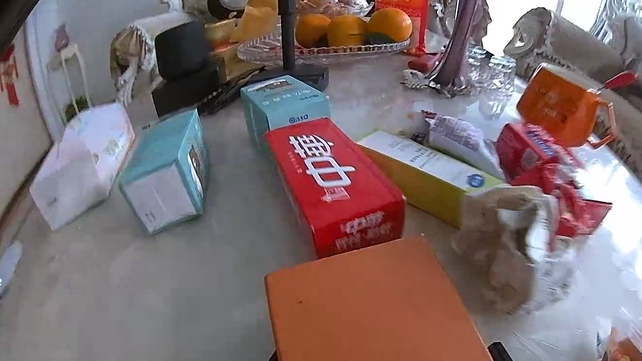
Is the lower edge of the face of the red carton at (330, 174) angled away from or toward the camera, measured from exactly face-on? Toward the camera.
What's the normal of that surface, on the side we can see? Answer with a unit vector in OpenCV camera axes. (-0.06, -0.80, -0.60)
